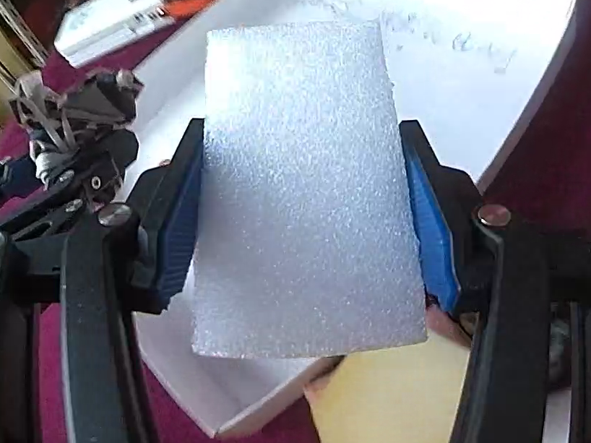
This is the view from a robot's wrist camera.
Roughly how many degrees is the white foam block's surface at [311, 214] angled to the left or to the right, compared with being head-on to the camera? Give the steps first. Normal (right, down, forward): (-0.03, -0.19, -0.98)
Result: 0°
